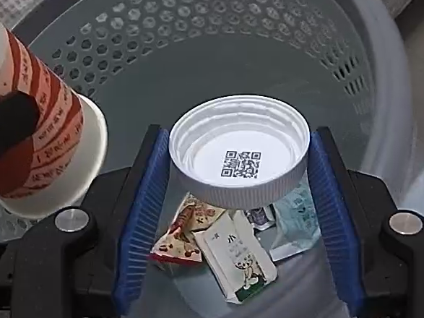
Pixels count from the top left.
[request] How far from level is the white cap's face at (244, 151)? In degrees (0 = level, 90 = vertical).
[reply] 12°
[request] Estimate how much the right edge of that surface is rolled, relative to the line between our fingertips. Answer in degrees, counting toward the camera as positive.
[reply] 12
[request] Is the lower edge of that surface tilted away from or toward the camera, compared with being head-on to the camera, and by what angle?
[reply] toward by 37°
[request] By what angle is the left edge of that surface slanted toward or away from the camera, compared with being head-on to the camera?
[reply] away by 14°
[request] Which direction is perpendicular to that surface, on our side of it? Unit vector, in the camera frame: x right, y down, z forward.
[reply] x=-0.24, y=-0.58, z=-0.78
